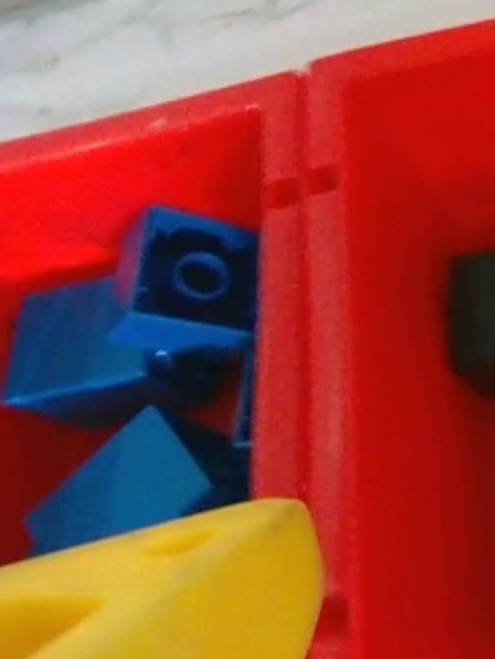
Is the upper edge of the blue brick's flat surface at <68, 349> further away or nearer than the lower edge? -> Further away.
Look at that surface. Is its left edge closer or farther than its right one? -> Farther.
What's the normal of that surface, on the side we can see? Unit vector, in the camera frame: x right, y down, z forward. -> x=-0.53, y=-0.31, z=-0.79
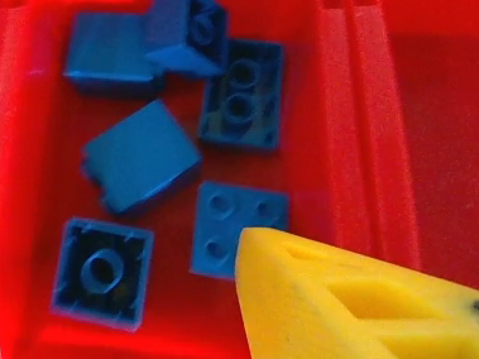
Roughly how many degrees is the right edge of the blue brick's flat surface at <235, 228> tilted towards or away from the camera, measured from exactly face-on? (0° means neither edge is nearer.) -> Away from the camera by 3°.
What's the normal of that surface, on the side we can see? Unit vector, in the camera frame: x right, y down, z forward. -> x=0.06, y=-0.14, z=-0.99
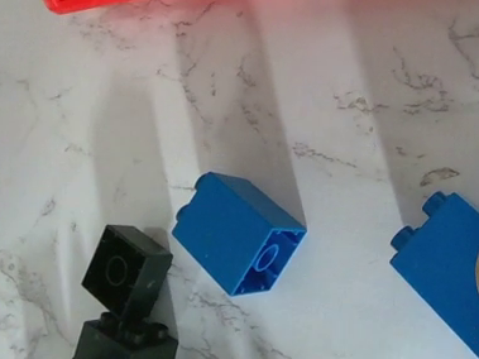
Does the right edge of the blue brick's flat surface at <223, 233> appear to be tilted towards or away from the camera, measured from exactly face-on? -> Towards the camera.
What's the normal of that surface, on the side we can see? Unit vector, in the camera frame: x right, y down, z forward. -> x=-0.51, y=-0.12, z=-0.85
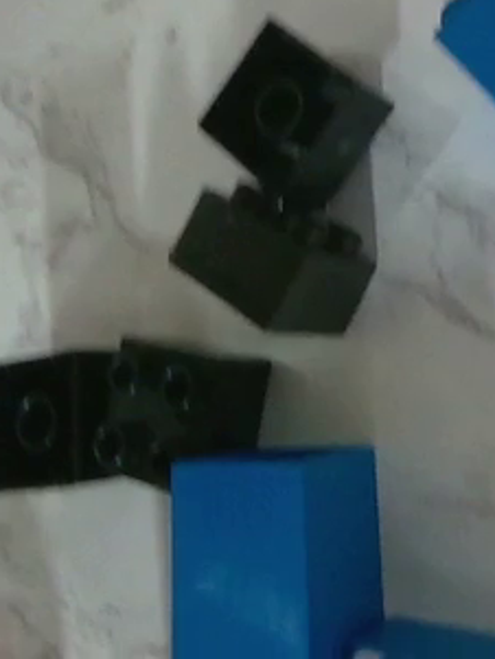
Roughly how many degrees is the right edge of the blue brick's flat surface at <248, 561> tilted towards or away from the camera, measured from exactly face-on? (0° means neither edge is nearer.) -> Towards the camera by 35°.
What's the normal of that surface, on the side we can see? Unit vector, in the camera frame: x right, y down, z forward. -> x=-0.57, y=-0.04, z=-0.82
